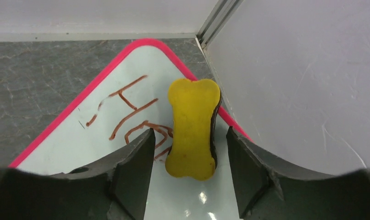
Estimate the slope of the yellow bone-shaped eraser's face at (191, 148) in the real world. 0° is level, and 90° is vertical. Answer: 37 deg
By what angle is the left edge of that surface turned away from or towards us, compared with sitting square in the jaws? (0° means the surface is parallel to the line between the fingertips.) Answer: away from us by 6 deg
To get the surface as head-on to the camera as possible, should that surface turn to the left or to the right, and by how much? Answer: turn it to the right by 6 deg
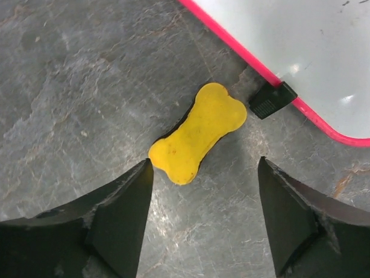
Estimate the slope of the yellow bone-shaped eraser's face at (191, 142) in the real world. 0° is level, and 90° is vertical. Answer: 1 deg
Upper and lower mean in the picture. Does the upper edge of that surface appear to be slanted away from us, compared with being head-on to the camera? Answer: no
